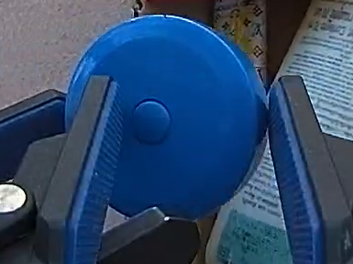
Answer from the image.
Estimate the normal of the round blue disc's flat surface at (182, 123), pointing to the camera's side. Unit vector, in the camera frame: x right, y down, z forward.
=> x=-0.18, y=0.13, z=-0.98
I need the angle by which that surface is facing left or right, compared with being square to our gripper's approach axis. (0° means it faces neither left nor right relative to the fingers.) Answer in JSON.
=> {"direction": "left", "degrees": 10}
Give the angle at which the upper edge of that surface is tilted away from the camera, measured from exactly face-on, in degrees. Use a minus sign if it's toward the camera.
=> -7
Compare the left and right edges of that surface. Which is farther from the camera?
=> the left edge
